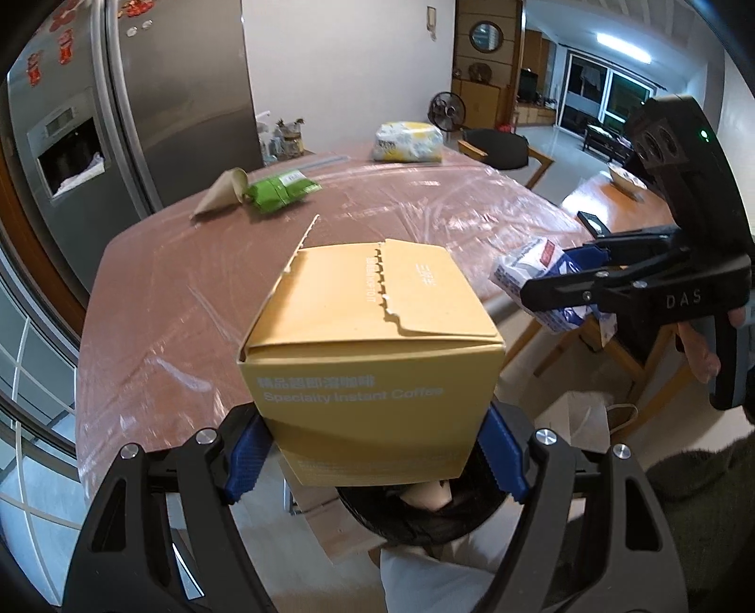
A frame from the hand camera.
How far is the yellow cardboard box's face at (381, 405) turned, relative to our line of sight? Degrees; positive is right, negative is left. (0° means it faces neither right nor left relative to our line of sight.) 5
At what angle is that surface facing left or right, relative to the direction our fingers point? 2 deg right
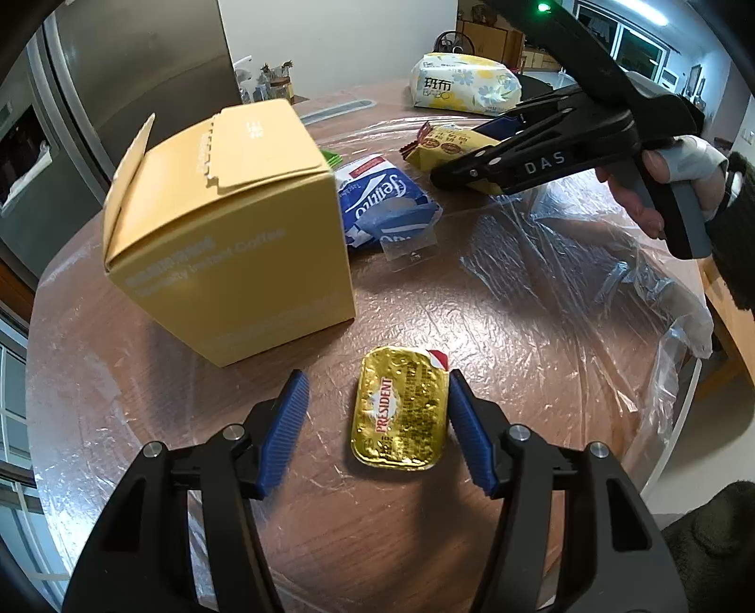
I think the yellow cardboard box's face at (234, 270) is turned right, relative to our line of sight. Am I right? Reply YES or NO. YES
